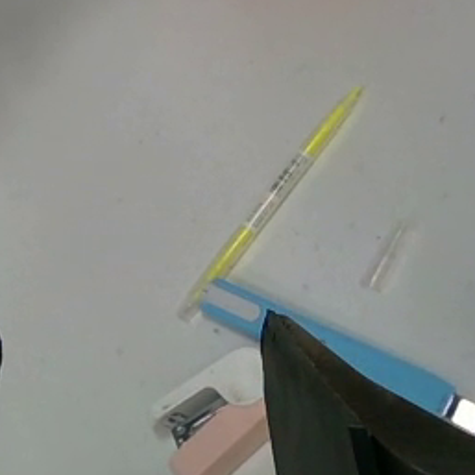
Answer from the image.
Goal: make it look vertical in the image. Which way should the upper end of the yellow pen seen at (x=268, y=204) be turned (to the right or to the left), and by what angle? Turn it 38° to the left
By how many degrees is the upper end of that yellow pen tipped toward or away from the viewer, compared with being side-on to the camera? 7° away from the viewer
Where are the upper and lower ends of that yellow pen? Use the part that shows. (x=360, y=87) and (x=179, y=317)
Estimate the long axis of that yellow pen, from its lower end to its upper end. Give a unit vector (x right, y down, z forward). x=0.62, y=-0.79, z=0.06
